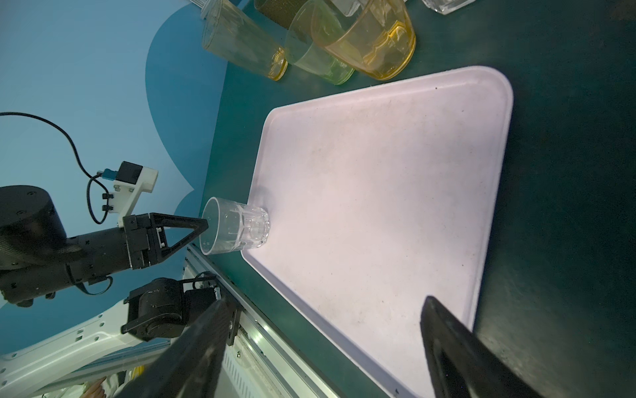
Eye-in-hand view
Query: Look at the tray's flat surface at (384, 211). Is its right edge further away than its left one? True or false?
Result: false
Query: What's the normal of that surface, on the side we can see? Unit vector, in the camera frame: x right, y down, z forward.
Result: x=-0.72, y=-0.13, z=-0.68
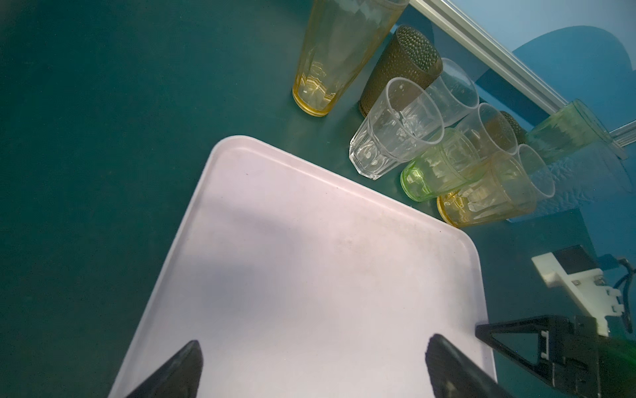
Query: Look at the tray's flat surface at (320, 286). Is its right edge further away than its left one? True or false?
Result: true
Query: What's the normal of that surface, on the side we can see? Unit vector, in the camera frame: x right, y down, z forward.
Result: x=0.41, y=-0.40, z=-0.82
